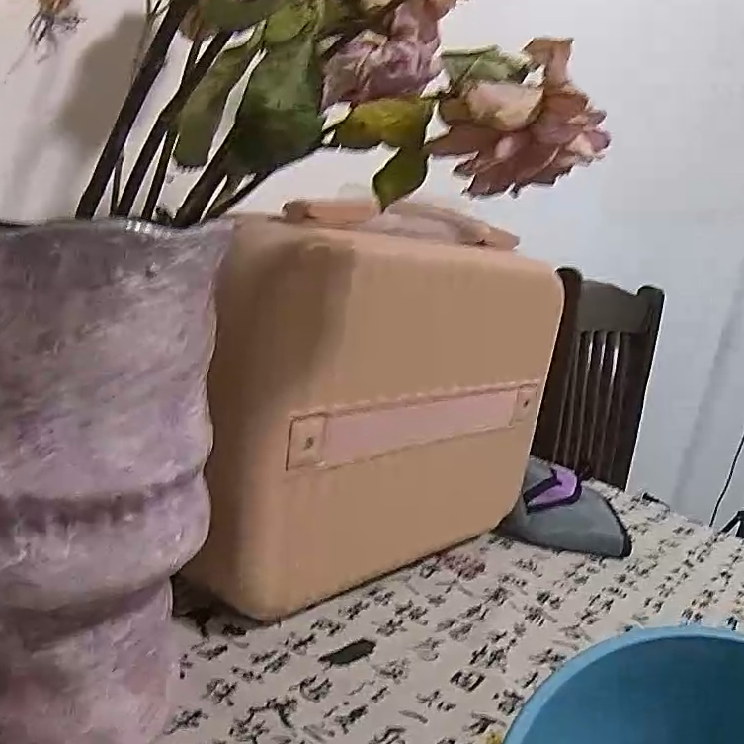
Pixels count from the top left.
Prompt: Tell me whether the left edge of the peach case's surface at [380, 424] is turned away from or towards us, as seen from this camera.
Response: towards

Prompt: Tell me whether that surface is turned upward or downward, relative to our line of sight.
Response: down

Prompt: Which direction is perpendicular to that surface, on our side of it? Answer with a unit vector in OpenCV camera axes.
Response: [0.73, 0.25, -0.64]

